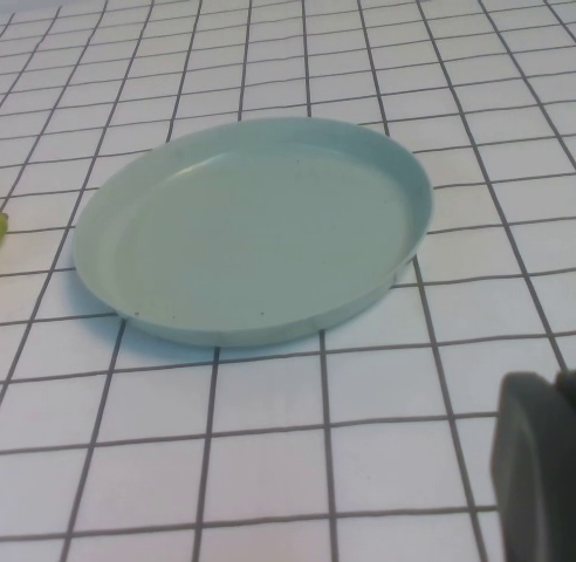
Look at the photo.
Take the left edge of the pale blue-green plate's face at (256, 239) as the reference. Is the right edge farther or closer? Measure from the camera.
Closer.
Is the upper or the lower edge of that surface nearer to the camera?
The lower edge.
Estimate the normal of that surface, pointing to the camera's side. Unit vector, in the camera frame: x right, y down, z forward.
[-0.10, -0.75, -0.65]
